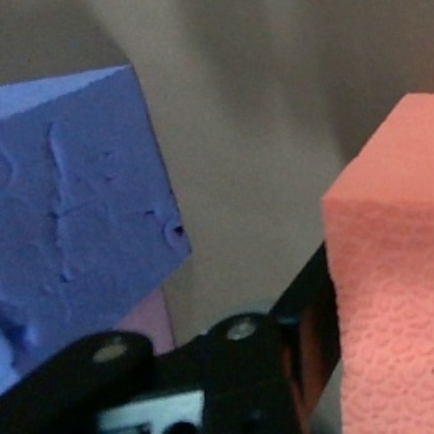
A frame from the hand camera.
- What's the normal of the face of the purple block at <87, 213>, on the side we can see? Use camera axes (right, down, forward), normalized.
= x=0.82, y=-0.05, z=-0.57
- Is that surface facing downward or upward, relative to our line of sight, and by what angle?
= up by 4 degrees
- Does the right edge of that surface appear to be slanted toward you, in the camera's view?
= no
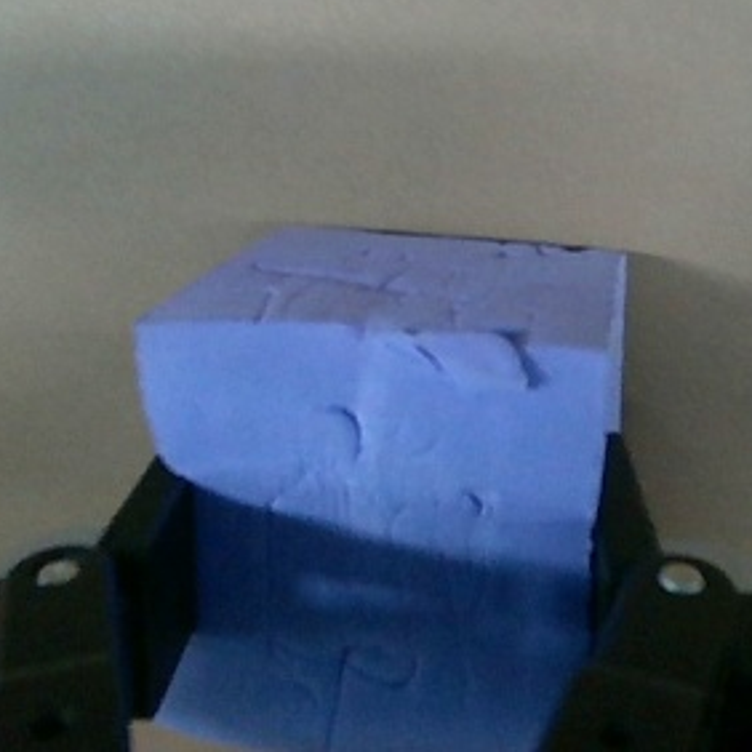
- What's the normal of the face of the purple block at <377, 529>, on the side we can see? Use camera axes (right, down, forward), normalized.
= x=-0.30, y=0.34, z=-0.89
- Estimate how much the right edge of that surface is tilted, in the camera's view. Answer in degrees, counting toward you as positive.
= 20
